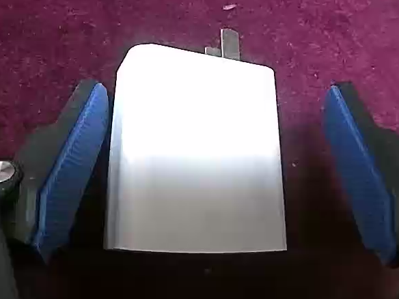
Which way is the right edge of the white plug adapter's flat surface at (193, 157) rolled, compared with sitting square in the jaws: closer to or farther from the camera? farther
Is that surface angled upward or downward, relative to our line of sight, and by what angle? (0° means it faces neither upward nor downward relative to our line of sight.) 15 degrees up
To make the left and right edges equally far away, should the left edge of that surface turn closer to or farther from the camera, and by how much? turn it 19 degrees farther from the camera
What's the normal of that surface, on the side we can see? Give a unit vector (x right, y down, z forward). (0.33, -0.26, -0.91)
